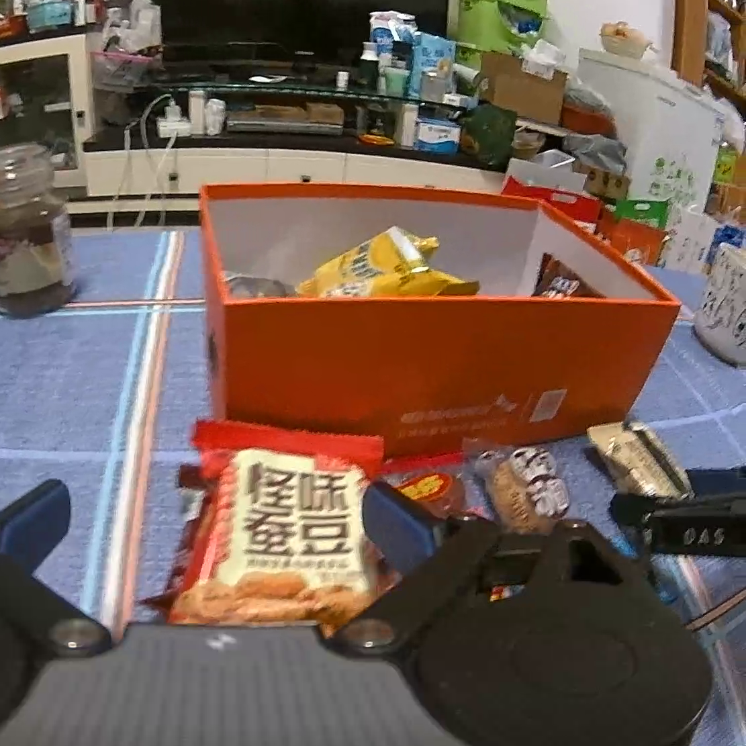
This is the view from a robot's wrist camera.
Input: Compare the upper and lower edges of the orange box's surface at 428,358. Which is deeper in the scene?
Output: The lower edge.
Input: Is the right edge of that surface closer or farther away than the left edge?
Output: Farther away.
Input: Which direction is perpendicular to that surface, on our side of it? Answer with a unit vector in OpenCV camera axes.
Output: x=0.32, y=0.60, z=-0.73
